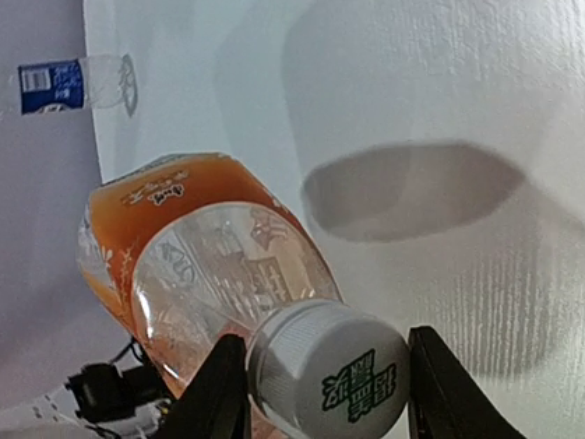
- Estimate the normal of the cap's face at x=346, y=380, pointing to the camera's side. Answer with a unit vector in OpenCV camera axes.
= x=0.46, y=0.10, z=-0.88
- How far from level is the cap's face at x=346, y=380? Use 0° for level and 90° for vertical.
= 83°.
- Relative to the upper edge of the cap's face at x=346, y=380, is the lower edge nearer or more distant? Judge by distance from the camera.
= More distant.
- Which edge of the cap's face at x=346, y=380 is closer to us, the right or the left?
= The left edge.
